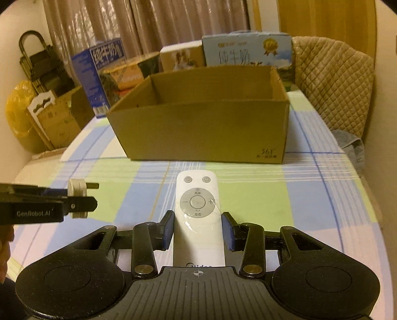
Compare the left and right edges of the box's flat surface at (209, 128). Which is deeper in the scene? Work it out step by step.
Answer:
Normal (right, down, forward): [-0.22, 0.70, -0.68]
Result: The left edge.
